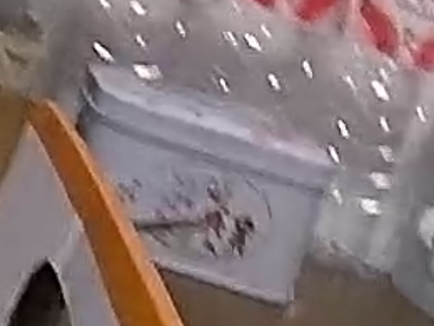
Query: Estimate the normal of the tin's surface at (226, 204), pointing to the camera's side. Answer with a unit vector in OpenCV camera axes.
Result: [0.24, 0.20, -0.95]
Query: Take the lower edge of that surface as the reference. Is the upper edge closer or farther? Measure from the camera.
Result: Closer
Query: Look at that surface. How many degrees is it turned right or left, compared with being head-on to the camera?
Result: 14° right
